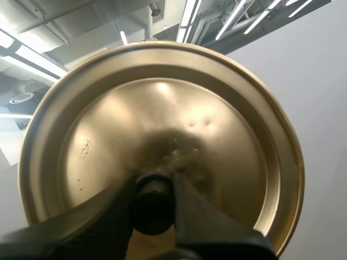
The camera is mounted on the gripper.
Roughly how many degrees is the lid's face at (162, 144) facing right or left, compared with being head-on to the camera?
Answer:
5 deg left
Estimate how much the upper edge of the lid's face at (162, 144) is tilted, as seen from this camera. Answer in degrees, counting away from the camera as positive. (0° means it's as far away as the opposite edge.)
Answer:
-6
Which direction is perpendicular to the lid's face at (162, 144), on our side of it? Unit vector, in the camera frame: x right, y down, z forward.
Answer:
(-0.03, 0.03, -1.00)
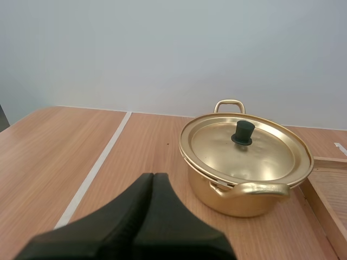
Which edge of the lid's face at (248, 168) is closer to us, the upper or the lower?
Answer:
the lower edge
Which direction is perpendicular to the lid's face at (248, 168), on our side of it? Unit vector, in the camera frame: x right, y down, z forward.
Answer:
(0.04, -0.87, -0.50)
